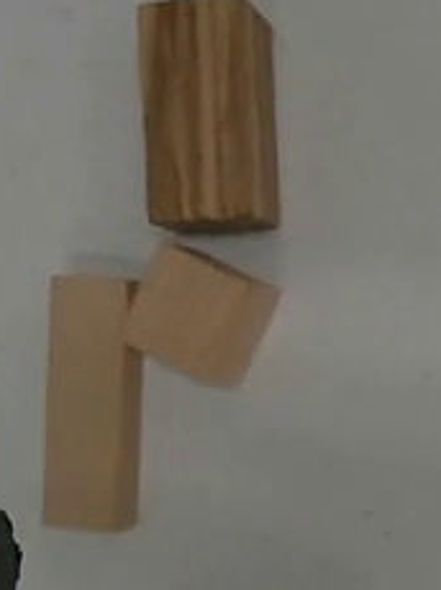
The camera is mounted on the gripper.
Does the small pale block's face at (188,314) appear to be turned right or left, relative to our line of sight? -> Left.
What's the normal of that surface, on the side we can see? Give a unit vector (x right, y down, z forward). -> x=-0.35, y=-0.05, z=-0.93
